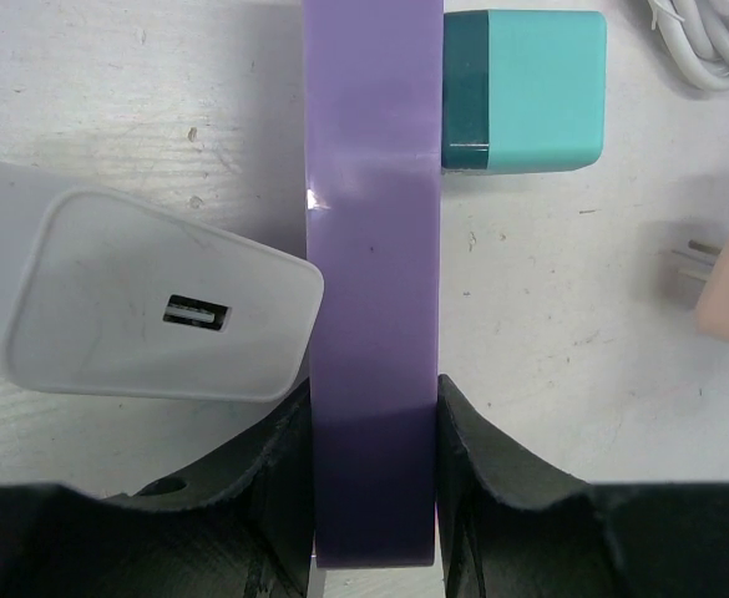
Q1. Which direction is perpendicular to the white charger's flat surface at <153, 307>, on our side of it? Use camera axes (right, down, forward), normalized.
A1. (0.70, 0.23, -0.68)

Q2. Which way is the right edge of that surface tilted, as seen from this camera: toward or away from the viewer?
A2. Away from the viewer.

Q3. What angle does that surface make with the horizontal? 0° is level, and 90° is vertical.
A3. 23°.

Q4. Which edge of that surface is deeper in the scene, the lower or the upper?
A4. The lower edge.

